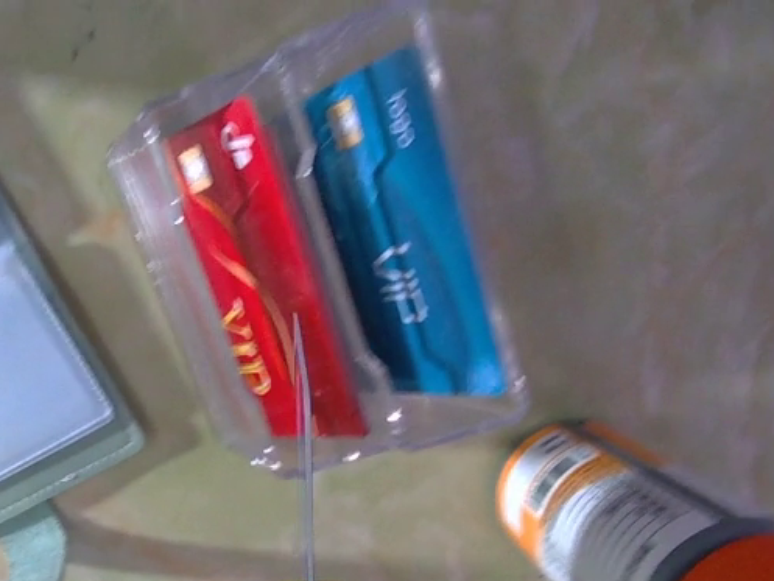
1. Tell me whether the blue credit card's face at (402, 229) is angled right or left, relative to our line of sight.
Left.
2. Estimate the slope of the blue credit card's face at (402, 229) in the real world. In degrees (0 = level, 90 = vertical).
35°.
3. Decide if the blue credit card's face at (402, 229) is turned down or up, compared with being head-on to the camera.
Down.
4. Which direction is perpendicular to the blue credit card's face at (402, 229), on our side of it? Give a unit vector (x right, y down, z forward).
(-0.33, 0.23, -0.92)
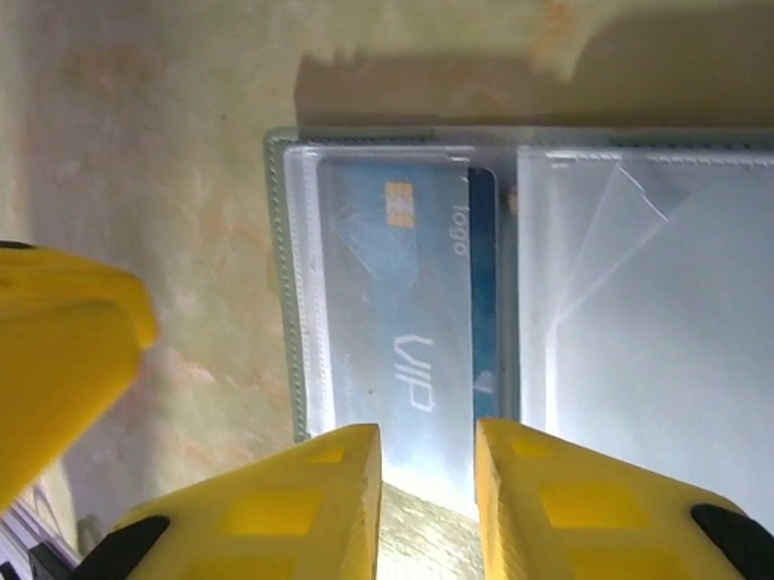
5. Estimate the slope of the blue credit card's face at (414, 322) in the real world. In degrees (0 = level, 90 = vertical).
1°.
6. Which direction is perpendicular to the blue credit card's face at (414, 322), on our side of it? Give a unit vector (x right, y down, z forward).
(-0.64, 0.29, -0.71)
